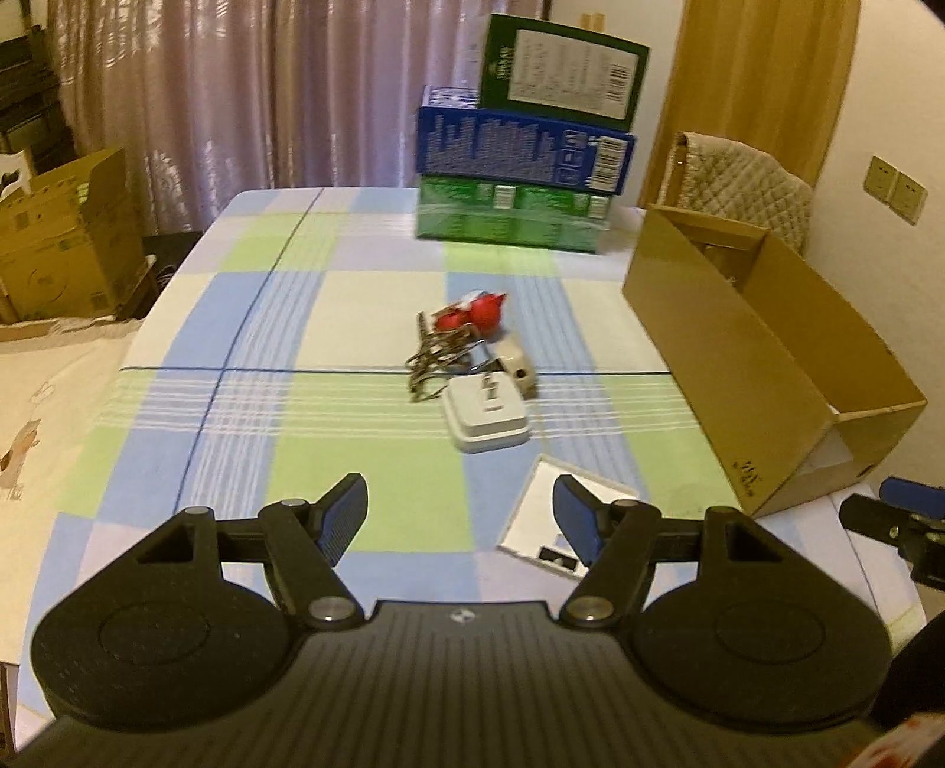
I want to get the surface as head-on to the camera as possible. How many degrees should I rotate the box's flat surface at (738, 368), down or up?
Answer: turn it 3° up
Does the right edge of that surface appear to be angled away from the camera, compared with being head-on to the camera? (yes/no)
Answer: no
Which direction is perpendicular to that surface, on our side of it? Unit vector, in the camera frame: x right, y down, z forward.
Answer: (-0.99, 0.05, -0.14)
